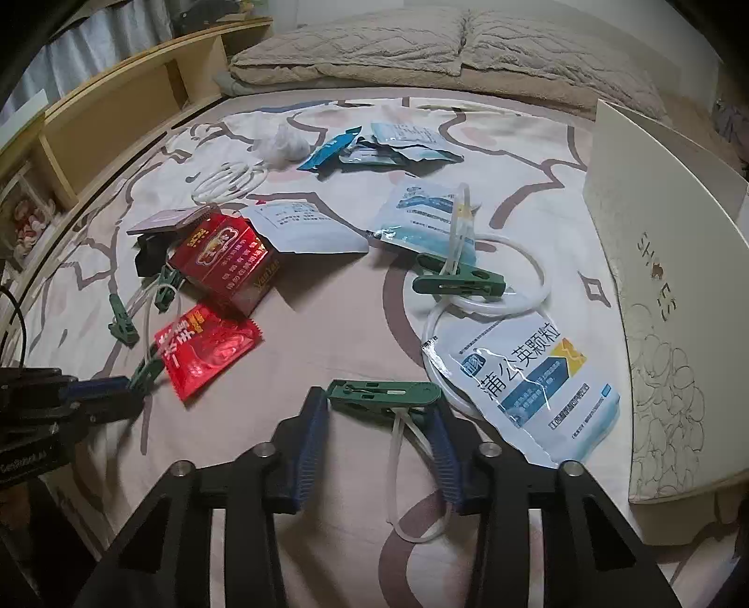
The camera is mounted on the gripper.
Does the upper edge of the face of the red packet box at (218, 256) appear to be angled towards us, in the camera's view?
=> no
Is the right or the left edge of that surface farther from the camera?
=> left
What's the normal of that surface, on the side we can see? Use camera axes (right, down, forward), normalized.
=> (-0.10, -0.52, -0.85)
